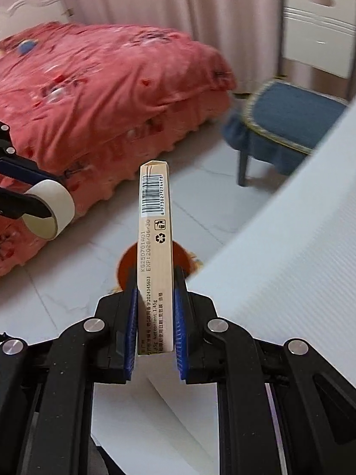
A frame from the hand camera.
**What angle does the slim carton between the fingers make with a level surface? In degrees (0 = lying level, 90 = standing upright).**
5°.

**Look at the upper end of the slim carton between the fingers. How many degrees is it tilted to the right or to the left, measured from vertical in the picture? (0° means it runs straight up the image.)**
0°.

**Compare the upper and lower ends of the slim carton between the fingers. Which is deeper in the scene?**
The upper end.

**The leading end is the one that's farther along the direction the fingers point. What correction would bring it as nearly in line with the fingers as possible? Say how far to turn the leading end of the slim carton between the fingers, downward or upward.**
Turn it downward by 45°.

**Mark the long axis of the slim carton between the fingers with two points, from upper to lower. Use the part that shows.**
(155, 160) and (155, 356)

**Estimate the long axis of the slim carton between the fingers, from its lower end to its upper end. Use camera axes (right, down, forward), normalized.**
(-0.04, -0.91, 0.41)

